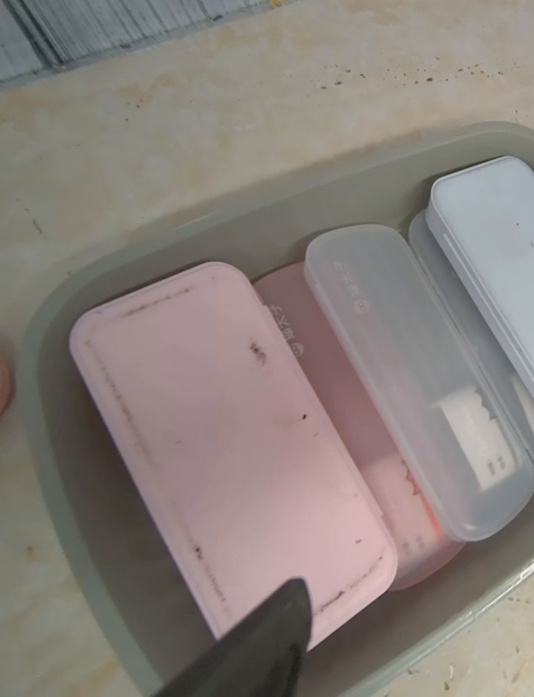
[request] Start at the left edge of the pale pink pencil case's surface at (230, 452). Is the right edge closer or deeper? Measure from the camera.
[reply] Closer
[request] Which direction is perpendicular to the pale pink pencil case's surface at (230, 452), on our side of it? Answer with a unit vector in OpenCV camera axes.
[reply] [-0.23, -0.28, -0.93]
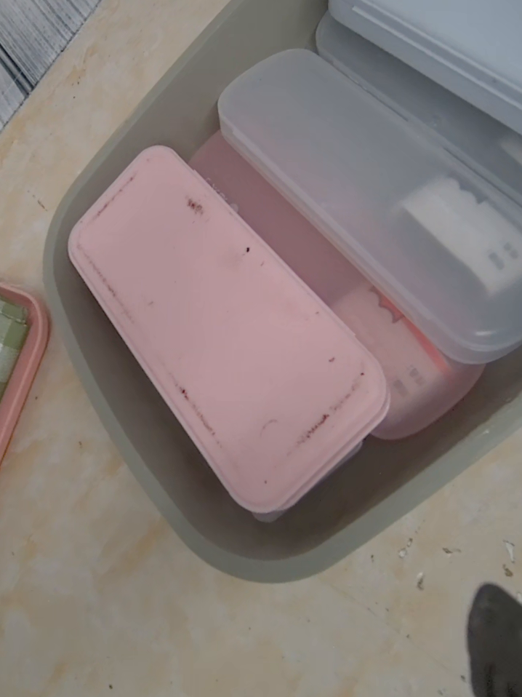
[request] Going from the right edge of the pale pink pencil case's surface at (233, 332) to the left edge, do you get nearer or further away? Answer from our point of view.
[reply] Further away
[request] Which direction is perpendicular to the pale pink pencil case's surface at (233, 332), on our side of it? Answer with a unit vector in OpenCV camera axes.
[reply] [-0.26, -0.22, -0.94]
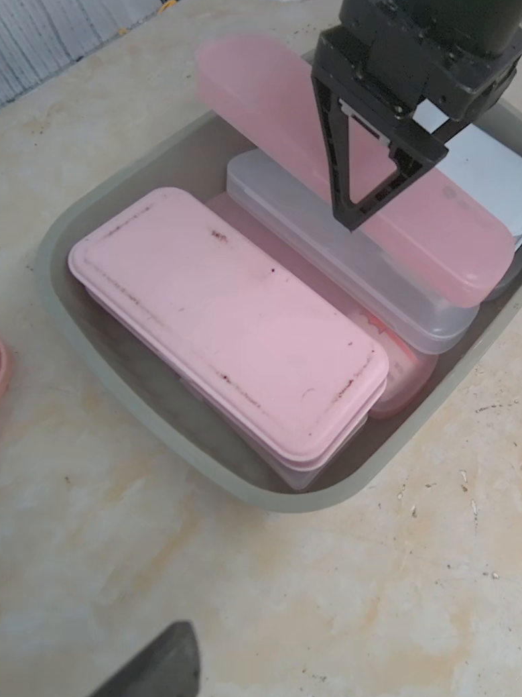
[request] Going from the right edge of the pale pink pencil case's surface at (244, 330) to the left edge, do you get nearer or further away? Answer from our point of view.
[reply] Further away
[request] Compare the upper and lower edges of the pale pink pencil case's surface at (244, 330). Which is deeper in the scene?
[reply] The upper edge
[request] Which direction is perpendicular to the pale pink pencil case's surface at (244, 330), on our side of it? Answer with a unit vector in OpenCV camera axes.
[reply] [-0.12, -0.45, -0.88]
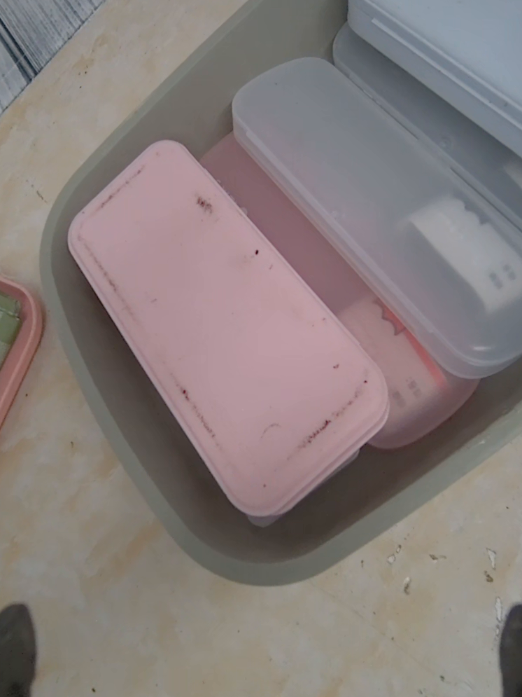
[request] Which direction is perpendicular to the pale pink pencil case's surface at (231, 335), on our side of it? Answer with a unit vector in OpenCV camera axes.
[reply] [-0.24, -0.27, -0.93]
